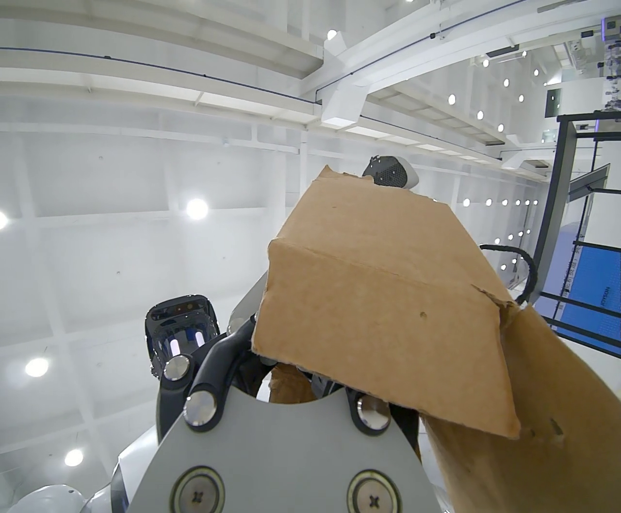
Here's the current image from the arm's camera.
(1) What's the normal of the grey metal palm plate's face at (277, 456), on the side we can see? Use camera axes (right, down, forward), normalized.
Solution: [0.07, -0.66, -0.75]
